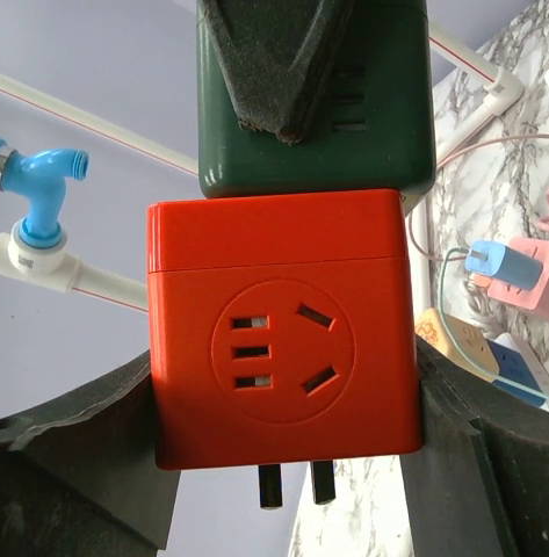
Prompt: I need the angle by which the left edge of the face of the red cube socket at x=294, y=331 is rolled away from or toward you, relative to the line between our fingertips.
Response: toward by 2°

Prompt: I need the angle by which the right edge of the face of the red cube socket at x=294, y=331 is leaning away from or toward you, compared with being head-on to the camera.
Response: toward by 1°

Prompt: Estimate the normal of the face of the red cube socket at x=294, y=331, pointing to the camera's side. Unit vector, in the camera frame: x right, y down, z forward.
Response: (-0.06, -0.05, -1.00)

